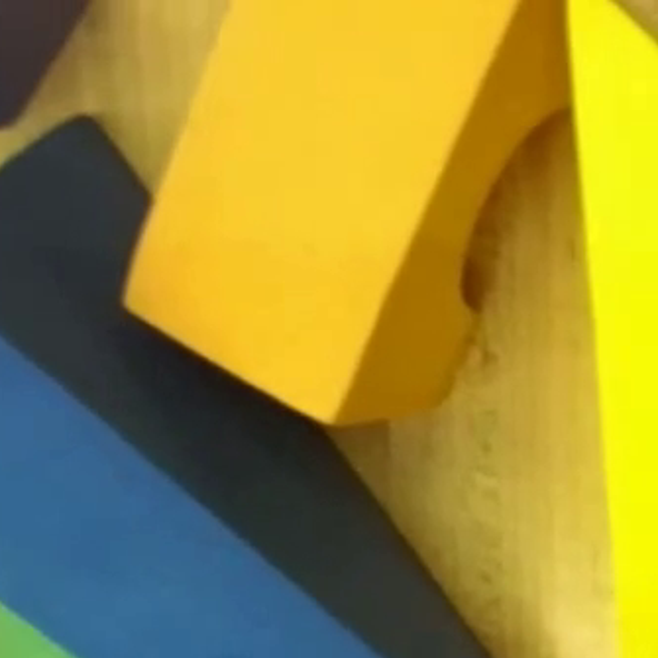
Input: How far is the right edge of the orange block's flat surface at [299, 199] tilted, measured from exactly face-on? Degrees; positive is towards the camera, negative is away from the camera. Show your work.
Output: Normal (right, down, forward): (-0.46, 0.04, -0.89)
Result: 28
